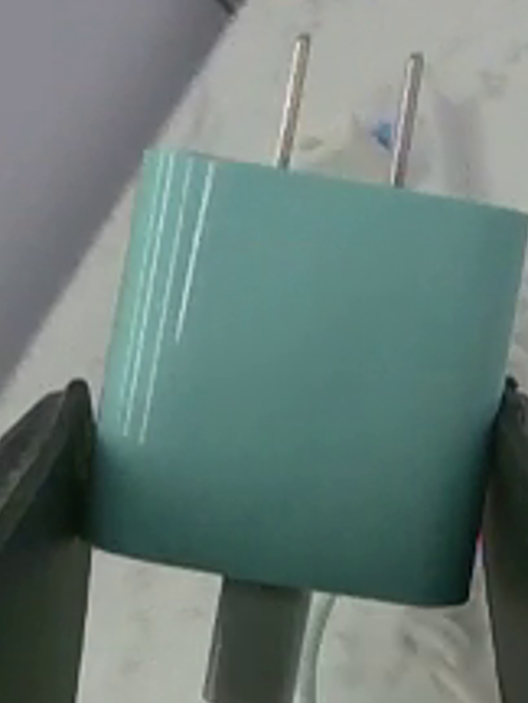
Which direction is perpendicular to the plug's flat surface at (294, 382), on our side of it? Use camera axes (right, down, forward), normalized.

x=-0.01, y=0.05, z=-1.00

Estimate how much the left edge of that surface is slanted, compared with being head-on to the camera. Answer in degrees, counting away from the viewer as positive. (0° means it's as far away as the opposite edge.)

-1

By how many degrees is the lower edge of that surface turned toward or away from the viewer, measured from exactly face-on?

4 degrees away

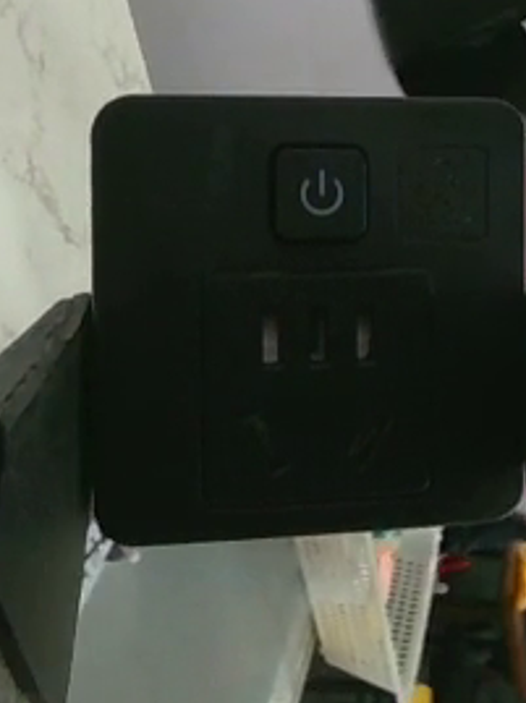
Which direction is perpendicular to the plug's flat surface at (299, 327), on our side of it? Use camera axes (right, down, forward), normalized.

x=0.09, y=0.17, z=-0.98

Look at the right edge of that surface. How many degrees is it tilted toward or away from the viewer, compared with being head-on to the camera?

7 degrees away

